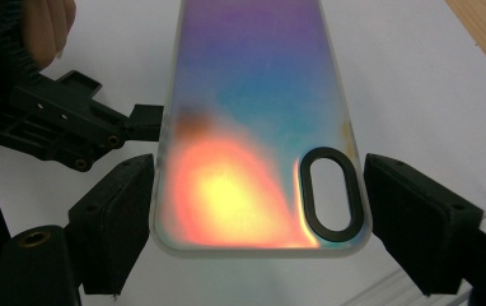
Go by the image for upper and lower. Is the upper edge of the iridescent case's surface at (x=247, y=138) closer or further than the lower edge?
Further.

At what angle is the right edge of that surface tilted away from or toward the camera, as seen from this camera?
Away from the camera by 2°.

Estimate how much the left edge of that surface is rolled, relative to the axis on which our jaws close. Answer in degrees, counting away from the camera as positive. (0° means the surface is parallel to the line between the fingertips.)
1

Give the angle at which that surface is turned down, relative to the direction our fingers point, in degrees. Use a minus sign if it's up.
-45

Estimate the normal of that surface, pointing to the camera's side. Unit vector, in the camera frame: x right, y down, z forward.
[0.02, -0.46, -0.89]

